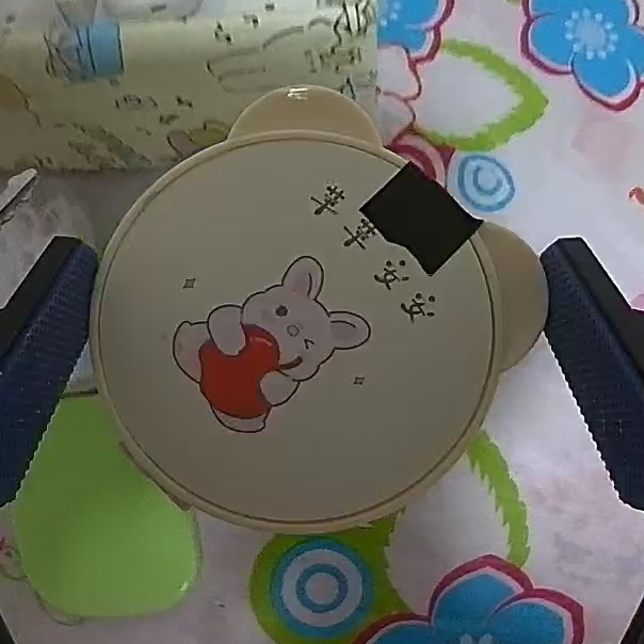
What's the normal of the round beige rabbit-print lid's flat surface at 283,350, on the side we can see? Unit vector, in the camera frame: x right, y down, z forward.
(-0.06, 0.02, -1.00)
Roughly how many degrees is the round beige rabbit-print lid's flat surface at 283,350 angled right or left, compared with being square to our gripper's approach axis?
left by 5 degrees
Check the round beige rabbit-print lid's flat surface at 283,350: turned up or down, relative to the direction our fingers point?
up
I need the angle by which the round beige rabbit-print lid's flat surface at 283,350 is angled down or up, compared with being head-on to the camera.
down by 4 degrees
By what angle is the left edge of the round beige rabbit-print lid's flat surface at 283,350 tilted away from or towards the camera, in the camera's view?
away from the camera by 7 degrees
